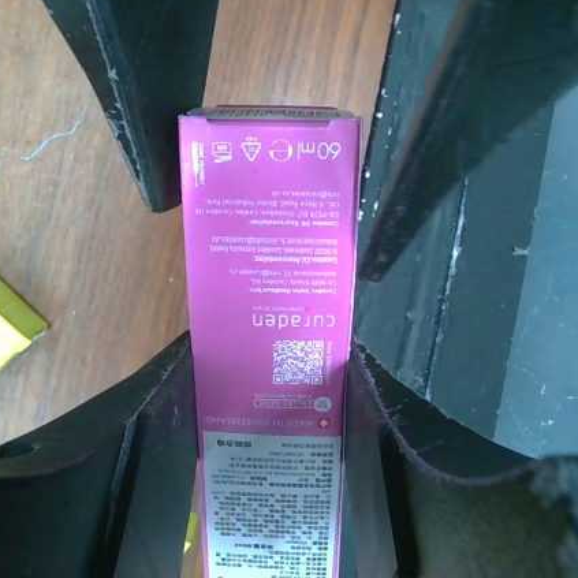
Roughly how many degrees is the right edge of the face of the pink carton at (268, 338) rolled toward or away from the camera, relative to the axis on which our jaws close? toward the camera by 1°
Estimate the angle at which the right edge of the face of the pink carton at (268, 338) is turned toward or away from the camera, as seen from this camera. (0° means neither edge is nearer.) toward the camera by 4°
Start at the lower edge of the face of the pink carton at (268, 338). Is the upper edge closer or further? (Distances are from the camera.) closer
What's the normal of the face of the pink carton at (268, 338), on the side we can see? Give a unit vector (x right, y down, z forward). x=-0.03, y=0.38, z=-0.92
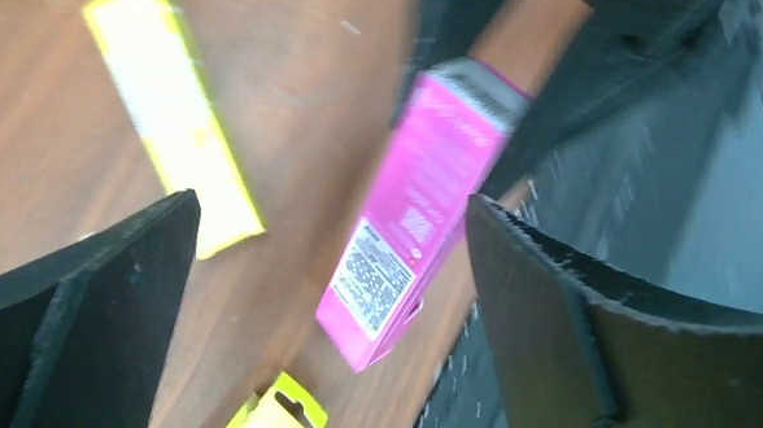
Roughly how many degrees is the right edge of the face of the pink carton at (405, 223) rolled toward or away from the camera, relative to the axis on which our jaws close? toward the camera by 46°
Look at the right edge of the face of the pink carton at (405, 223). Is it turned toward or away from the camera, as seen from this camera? toward the camera
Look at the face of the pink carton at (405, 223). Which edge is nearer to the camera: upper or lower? the upper edge
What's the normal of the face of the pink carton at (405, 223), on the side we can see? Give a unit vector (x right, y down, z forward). x=-0.68, y=0.36, z=-0.64
